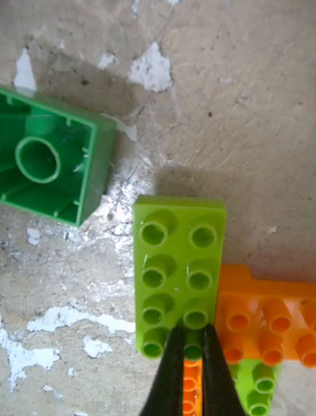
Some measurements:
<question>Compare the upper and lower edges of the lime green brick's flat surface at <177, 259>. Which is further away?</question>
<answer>Lower.</answer>
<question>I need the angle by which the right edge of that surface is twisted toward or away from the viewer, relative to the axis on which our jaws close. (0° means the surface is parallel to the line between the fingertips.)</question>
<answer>Toward by 1 degree.</answer>
